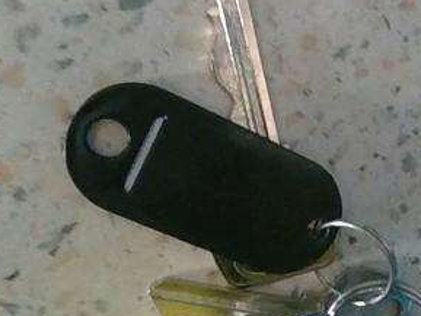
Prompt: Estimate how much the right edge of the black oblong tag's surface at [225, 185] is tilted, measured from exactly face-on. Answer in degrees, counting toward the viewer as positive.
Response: -10

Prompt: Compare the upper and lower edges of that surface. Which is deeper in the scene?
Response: The lower edge

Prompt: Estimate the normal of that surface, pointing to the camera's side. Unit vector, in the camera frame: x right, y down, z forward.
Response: x=0.15, y=0.13, z=-0.98

